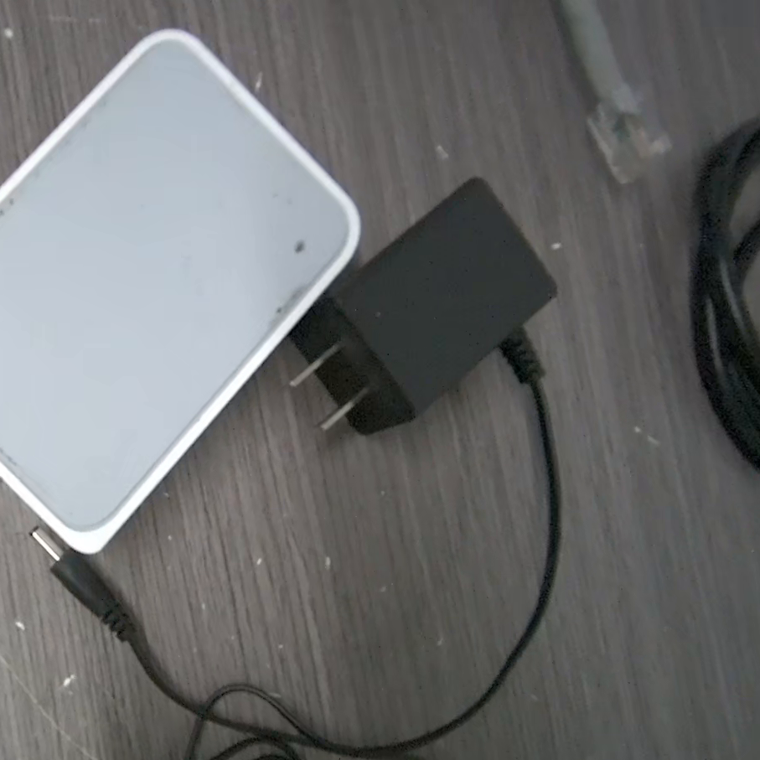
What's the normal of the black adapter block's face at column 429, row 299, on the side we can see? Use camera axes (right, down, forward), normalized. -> [0.51, -0.23, -0.83]
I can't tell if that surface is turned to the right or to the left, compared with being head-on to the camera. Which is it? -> Right.
